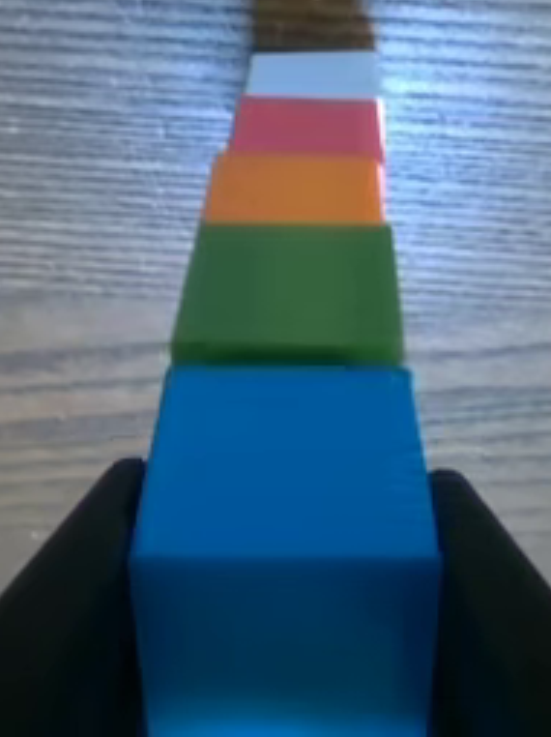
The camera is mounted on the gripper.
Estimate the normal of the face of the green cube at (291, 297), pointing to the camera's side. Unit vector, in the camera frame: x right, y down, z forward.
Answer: (0.00, -0.79, -0.61)
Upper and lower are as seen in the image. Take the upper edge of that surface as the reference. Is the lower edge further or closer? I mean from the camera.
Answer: closer
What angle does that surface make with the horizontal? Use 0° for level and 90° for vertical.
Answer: 89 deg
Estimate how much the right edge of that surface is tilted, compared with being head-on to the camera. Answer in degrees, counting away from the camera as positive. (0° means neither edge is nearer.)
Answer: 1
